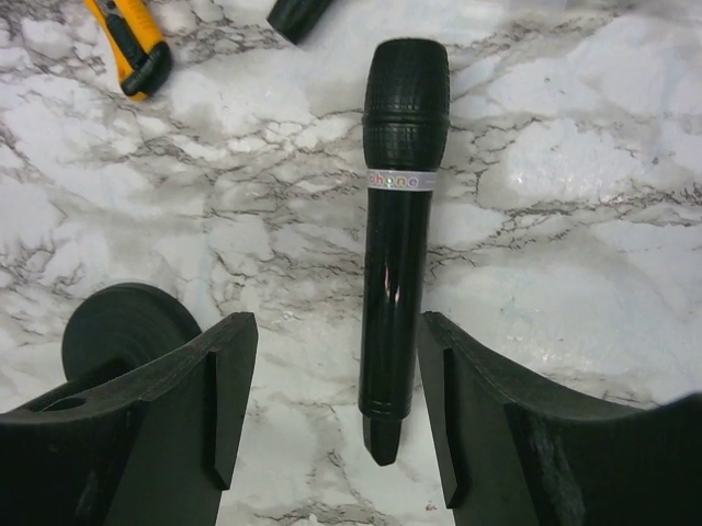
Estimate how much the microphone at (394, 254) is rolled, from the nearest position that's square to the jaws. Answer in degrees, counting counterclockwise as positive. -4
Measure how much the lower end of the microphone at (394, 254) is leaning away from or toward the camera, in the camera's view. Away from the camera by 16°.
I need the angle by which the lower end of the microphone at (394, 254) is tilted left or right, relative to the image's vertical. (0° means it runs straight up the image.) Left by 4°.
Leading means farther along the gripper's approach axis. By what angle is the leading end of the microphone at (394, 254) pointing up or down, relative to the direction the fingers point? Up by 55°.
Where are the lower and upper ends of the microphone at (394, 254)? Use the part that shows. (379, 465) and (408, 38)
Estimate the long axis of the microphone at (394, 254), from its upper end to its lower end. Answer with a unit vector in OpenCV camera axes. [-0.04, 0.97, 0.25]
